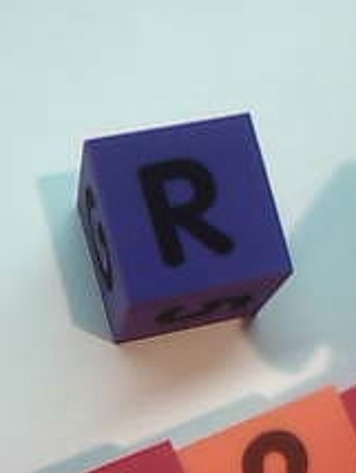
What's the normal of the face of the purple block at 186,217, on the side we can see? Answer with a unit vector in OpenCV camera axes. [0.15, -0.31, -0.94]
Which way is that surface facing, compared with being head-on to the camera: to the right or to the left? Right
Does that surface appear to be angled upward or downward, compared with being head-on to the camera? Up
